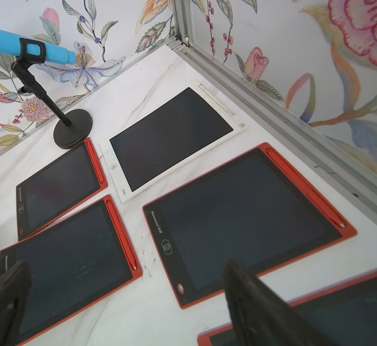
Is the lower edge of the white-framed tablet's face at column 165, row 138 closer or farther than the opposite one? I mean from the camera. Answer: closer
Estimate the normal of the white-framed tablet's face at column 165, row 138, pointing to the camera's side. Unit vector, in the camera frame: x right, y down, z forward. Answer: x=-0.10, y=-0.45, z=-0.89
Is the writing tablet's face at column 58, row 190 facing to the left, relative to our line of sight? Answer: yes
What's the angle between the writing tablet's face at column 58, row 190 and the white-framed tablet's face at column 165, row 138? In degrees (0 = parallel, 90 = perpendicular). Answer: 0°
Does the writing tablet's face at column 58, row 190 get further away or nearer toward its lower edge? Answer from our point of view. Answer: nearer
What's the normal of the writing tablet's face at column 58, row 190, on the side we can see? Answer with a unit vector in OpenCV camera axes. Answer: x=-0.10, y=-0.46, z=-0.88
